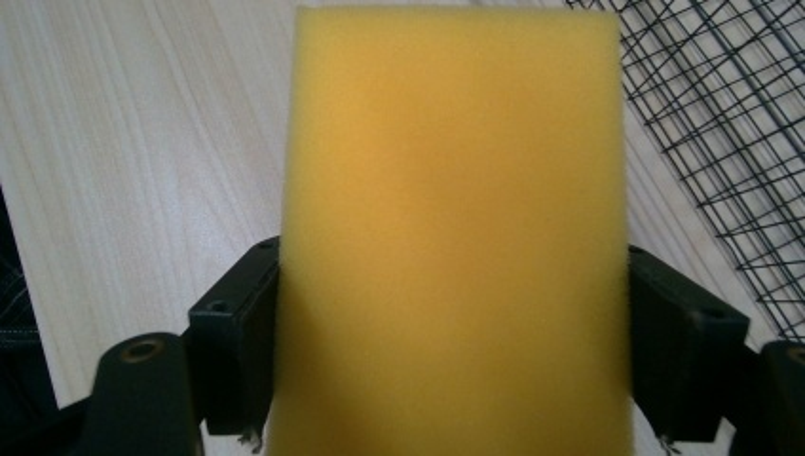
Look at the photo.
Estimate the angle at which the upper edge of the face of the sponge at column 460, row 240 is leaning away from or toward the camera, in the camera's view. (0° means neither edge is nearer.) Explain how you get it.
Normal (right, down, forward): (0.01, -0.04, -1.00)
Result: 0°.
